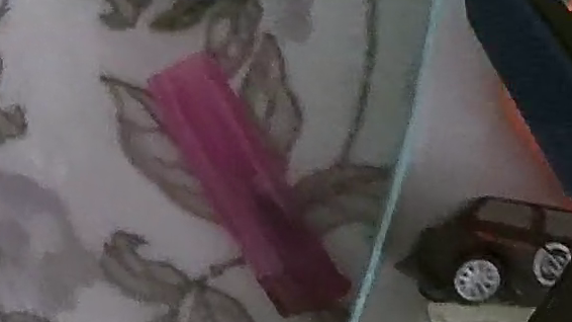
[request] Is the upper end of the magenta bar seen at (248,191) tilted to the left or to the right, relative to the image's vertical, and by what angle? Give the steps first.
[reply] Ends: upper (177,62); lower (324,315)
Result: Left by 30°.
